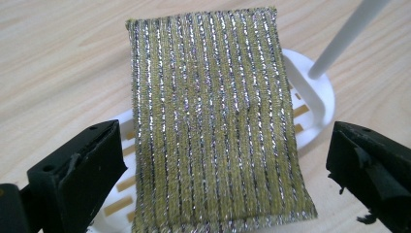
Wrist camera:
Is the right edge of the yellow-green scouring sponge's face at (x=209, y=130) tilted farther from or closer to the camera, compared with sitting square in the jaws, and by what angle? 1° closer to the camera
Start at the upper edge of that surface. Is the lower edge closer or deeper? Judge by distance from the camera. Closer
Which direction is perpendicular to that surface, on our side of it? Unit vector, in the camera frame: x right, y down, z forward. (-0.01, -0.26, -0.96)
